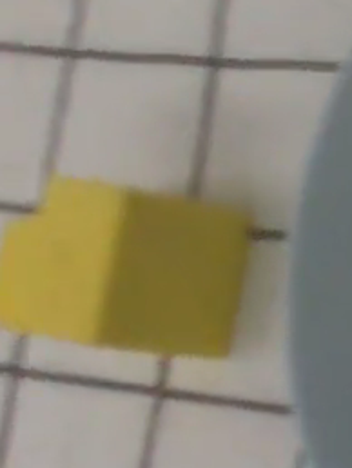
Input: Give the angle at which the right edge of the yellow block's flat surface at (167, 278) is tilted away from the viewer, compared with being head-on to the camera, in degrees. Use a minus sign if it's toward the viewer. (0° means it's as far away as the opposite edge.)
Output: 36
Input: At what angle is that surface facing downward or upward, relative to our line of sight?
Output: down by 8°
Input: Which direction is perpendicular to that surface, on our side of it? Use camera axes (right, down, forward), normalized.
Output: [0.59, 0.10, -0.80]
